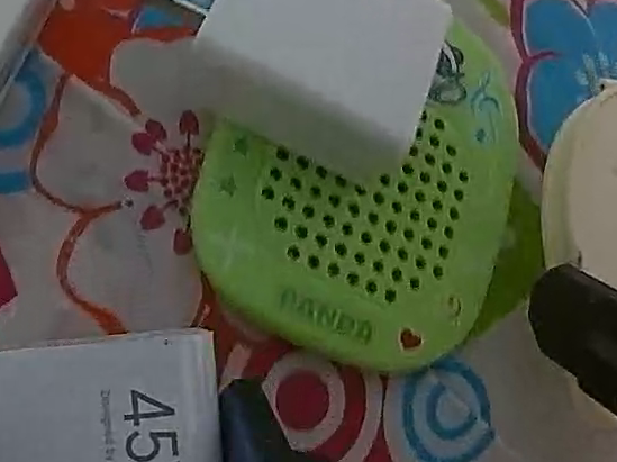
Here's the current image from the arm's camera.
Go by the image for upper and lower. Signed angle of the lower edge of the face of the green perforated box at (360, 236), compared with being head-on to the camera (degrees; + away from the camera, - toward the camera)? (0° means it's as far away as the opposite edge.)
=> -11
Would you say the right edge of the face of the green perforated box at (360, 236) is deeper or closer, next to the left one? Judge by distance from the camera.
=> Deeper
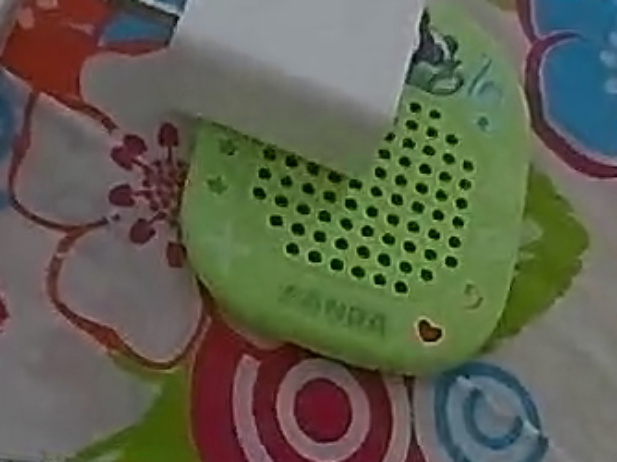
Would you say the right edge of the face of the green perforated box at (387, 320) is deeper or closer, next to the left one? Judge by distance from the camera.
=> Deeper
